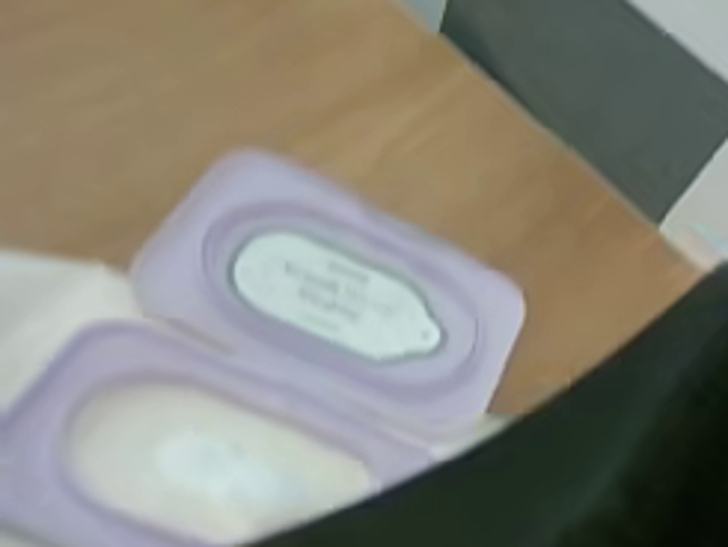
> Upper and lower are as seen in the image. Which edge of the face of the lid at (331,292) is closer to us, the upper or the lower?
Lower
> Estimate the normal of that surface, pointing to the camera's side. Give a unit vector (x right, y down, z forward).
(0.12, -0.26, -0.96)
